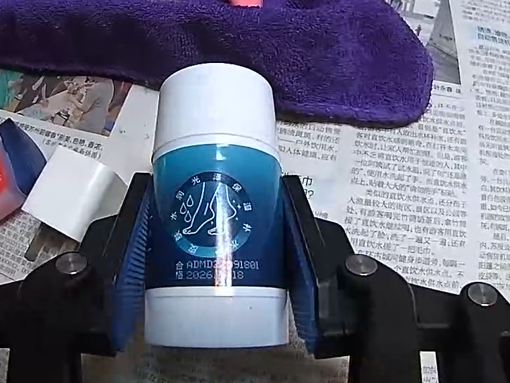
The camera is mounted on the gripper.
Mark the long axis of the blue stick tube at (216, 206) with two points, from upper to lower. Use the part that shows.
(215, 63) and (216, 347)
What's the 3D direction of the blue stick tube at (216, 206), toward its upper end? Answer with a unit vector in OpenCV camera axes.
[-0.04, -0.95, 0.30]
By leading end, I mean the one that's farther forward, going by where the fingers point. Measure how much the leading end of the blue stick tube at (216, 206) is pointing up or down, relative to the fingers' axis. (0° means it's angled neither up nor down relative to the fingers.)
42 degrees up
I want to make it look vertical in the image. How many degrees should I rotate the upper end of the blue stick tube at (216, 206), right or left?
0 degrees
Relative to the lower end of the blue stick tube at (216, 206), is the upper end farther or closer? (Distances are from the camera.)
Farther
